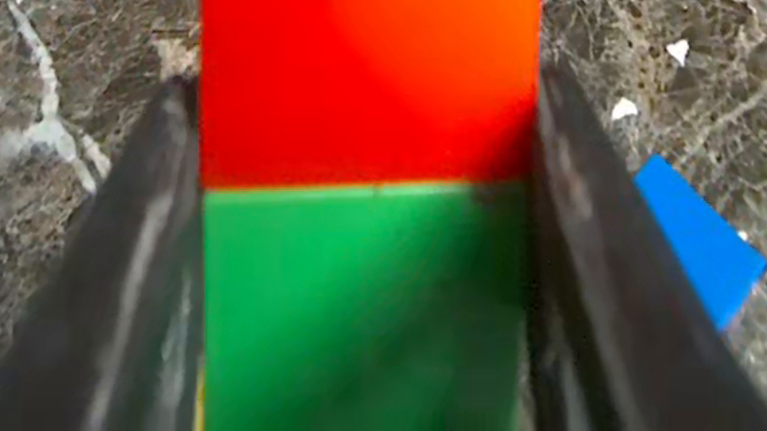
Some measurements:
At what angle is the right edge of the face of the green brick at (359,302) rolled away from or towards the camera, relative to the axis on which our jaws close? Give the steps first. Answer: Normal (right, down, forward): (0.03, 0.61, -0.79)
Line between the fingertips: (1.00, -0.01, 0.03)
Result: 0 deg
